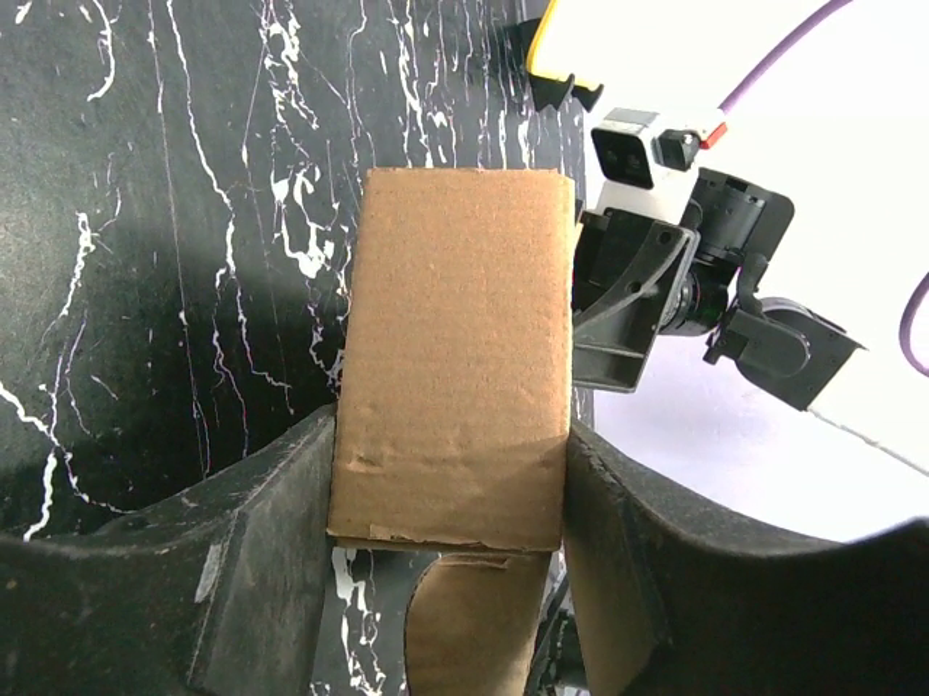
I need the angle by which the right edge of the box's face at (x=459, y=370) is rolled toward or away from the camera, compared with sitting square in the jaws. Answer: 1 degree toward the camera
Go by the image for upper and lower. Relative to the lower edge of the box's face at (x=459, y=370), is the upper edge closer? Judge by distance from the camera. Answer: No
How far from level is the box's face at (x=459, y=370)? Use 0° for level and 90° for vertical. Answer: 67 degrees
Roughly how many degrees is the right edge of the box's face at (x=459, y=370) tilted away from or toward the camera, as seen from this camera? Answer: 1 degree toward the camera
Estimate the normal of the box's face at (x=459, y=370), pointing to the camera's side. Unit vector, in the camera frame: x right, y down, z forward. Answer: x=-0.01, y=-0.24, z=-0.97
